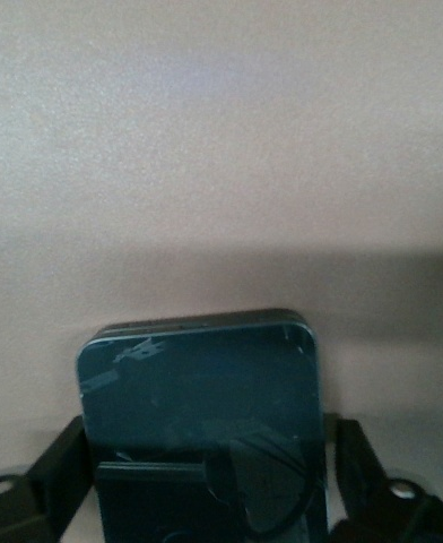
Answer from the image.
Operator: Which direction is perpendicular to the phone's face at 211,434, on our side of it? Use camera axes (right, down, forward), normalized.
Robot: (-0.04, 0.10, -0.99)
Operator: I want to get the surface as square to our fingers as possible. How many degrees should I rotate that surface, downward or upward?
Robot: turn it down by 1°
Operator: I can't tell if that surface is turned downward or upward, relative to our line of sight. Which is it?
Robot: down
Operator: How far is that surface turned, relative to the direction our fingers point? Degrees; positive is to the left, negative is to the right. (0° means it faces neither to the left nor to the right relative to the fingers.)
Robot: -1
